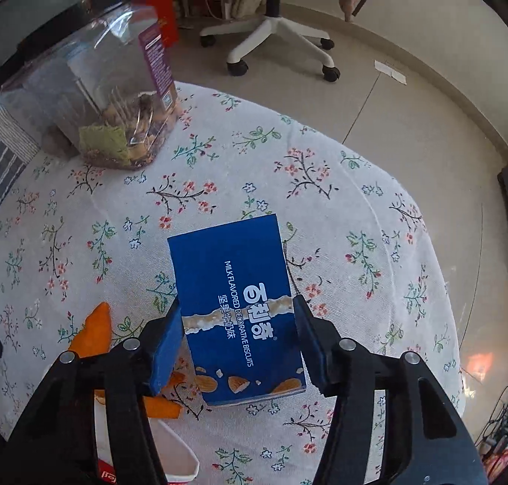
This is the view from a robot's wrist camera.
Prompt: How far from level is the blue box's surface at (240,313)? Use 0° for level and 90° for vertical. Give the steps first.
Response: Normal (right, down, forward): x=0.02, y=-0.11, z=-0.99
Up: x=0.04, y=-0.29, z=-0.96
Result: 10 degrees

